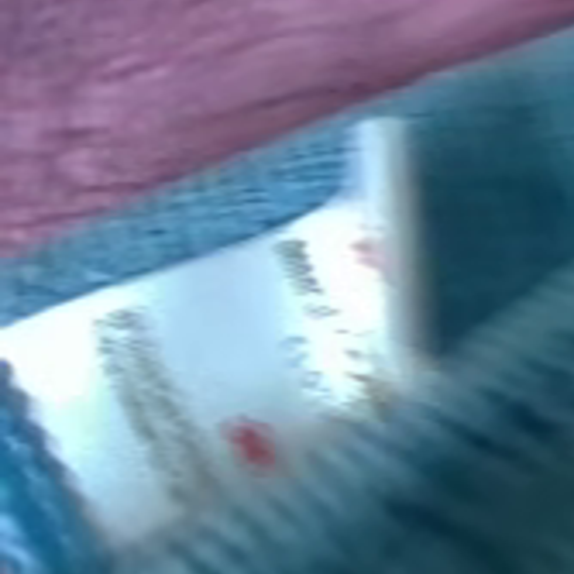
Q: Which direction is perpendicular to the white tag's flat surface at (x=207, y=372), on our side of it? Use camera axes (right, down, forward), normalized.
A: [-0.28, -0.06, -0.96]
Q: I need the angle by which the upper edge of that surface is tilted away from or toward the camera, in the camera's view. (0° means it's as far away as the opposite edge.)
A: 0 degrees
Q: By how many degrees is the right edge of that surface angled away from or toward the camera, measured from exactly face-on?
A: 19 degrees toward
